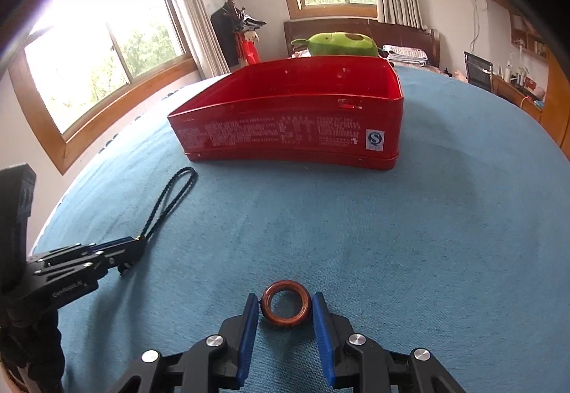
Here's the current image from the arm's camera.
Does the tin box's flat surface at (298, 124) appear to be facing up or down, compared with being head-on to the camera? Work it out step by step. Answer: Normal (right, down, forward): (-0.32, 0.68, -0.65)
Result: down
